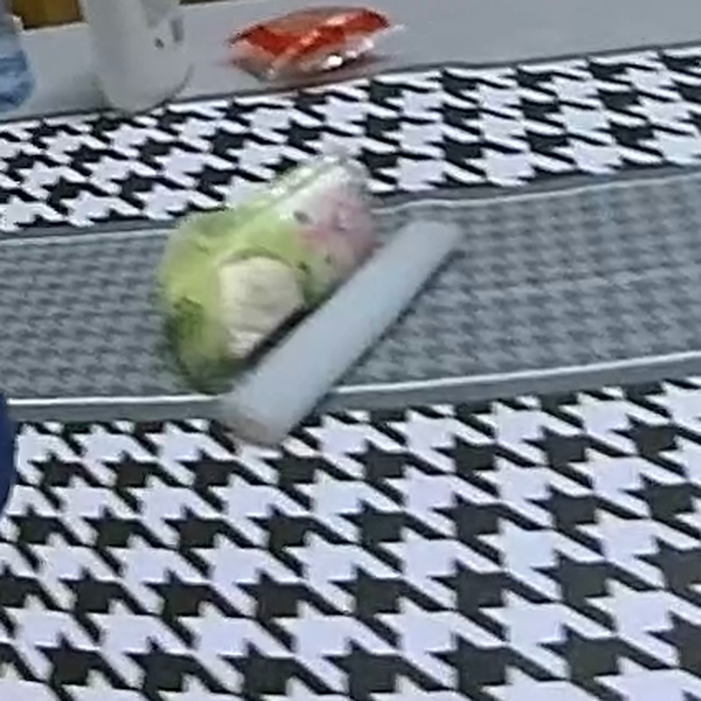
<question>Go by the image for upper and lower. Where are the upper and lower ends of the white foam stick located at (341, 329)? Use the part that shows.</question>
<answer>(447, 217) and (234, 440)</answer>
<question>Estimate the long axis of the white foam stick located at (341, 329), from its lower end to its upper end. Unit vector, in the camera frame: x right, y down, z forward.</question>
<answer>(0.55, -0.60, 0.58)</answer>
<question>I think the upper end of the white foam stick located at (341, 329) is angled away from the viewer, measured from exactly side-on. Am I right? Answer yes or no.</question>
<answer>yes</answer>
